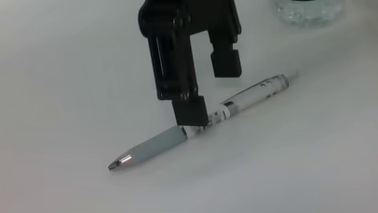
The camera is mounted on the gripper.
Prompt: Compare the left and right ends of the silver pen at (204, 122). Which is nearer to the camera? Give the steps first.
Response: Ends: right (297, 74); left (110, 171)
Axis, left to right (right, down, forward): x=0.88, y=-0.43, z=0.22
Result: the left end

